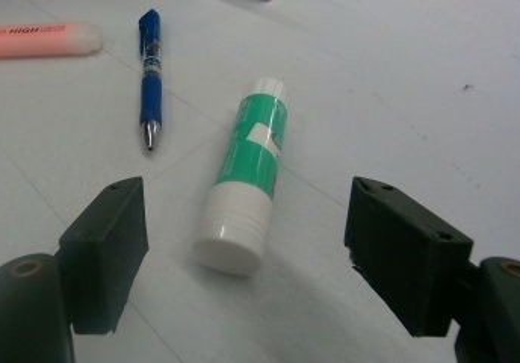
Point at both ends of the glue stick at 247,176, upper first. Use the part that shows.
270,78 and 225,271
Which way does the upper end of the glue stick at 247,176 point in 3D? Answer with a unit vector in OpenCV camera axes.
x=0.15, y=-0.76, z=0.63
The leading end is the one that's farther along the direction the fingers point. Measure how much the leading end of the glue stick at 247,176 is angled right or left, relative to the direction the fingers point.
16 degrees right
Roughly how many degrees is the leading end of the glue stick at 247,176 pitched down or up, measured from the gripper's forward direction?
35 degrees up
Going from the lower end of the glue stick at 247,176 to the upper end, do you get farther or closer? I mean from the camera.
farther
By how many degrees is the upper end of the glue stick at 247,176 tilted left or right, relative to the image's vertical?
13 degrees right
